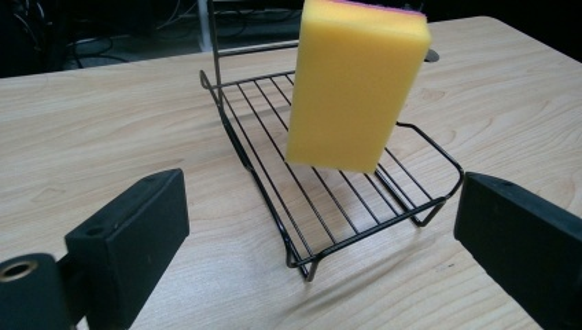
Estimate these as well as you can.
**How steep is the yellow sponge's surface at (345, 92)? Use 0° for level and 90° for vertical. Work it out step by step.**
Normal (right, down, forward): [-0.08, 0.71, -0.70]
Up: [0.10, -0.65, -0.75]
Result: 87°

